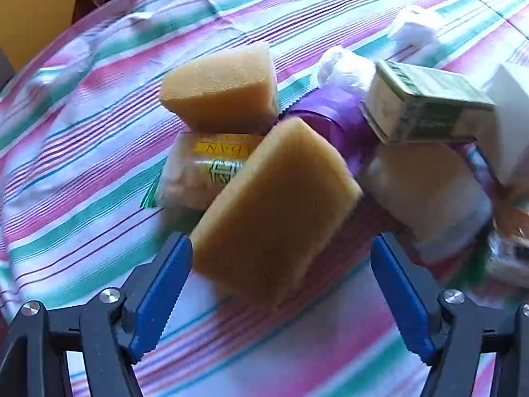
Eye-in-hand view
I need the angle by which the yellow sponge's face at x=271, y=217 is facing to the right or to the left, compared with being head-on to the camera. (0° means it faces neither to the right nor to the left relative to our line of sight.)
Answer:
left by 1°
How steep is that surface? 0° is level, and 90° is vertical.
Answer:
41°
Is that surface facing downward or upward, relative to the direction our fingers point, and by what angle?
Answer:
up by 4°
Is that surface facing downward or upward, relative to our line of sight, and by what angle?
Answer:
down by 23°
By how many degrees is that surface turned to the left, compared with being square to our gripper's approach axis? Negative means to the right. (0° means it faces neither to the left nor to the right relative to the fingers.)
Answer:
0
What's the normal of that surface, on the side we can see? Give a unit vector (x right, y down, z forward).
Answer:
(-0.04, 0.33, -0.94)
